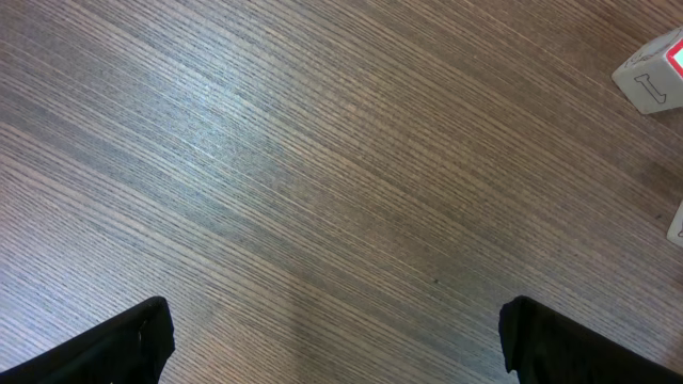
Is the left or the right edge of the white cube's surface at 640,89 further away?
Left
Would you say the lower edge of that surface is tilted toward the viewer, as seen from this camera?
No
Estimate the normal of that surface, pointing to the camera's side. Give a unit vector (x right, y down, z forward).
[-0.73, 0.68, 0.11]
